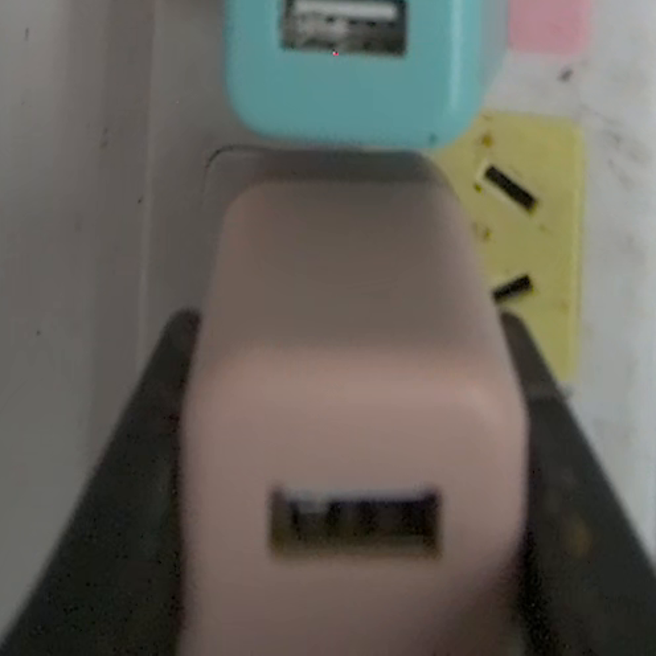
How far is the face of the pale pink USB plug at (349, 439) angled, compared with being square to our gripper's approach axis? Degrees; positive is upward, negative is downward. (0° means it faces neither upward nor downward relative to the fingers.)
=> 25
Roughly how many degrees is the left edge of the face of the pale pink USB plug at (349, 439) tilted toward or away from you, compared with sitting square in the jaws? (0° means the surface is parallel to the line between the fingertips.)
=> 2 degrees away from me
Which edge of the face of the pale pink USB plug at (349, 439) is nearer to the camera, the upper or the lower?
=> the upper edge
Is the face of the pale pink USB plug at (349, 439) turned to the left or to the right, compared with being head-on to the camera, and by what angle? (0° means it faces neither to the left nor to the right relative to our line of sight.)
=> 1 degree to the left
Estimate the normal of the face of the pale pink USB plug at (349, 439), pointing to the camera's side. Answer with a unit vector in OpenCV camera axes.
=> [-0.04, 0.47, -0.88]
